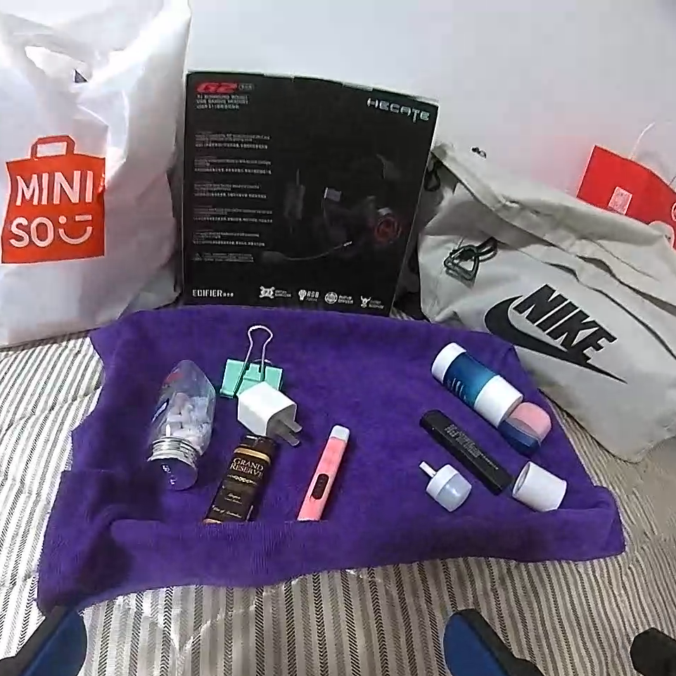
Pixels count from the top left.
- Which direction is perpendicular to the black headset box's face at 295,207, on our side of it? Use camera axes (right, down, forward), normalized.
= x=0.16, y=0.52, z=-0.84
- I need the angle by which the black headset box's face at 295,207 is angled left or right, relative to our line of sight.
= Right by 5°
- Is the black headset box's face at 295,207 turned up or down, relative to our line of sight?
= Down
